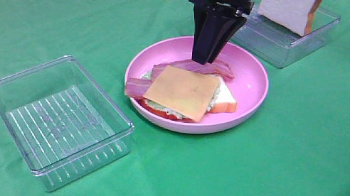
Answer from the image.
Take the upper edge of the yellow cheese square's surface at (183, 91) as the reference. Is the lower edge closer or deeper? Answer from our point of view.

Closer

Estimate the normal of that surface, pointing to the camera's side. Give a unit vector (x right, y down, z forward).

[0.10, -0.59, -0.80]

